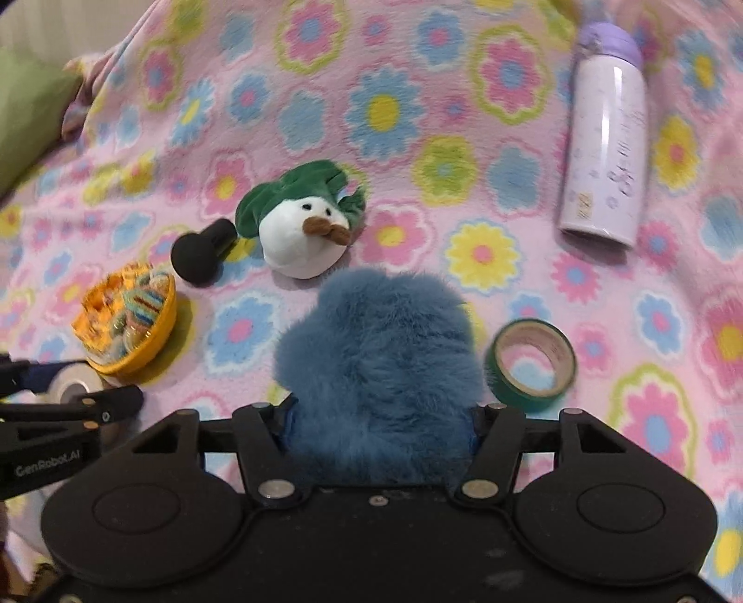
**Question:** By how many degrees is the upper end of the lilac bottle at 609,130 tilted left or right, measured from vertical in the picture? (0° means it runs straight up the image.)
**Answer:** 0 degrees

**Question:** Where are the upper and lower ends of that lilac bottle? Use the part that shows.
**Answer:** 601,21 and 600,239

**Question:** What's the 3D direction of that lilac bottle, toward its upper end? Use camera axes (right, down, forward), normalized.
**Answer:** [0.17, -0.97, -0.14]

